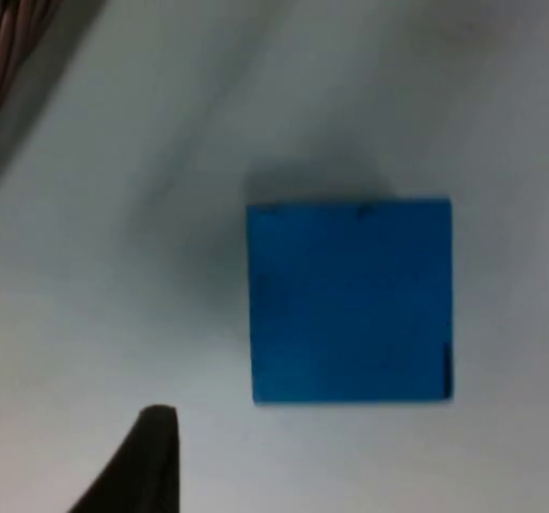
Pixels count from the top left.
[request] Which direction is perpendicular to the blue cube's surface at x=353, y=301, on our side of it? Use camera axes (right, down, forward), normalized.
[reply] x=0.04, y=0.03, z=-1.00
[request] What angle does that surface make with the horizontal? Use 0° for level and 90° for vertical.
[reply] 0 degrees
